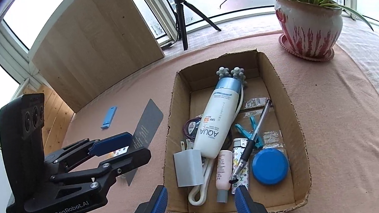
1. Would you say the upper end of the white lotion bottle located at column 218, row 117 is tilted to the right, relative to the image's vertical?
Yes.
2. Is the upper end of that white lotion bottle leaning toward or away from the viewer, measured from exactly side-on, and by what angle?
Away by 29 deg.
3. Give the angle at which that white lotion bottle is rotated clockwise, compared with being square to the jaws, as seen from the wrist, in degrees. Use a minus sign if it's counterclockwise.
23
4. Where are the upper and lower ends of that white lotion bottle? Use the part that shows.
column 232, row 77 and column 203, row 156
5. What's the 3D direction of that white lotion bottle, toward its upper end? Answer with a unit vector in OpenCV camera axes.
(0.38, -0.81, 0.44)
